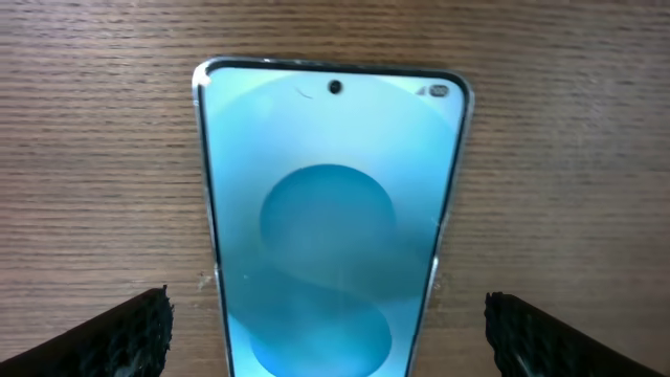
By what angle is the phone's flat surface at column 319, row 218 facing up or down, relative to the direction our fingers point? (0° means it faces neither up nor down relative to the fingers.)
Up by 1 degree.

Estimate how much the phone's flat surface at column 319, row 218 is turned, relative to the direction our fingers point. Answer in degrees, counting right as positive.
2

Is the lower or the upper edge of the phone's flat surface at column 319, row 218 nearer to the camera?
The upper edge.

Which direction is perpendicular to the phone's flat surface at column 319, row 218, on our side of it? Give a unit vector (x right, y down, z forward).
(0.03, 0.43, -0.90)

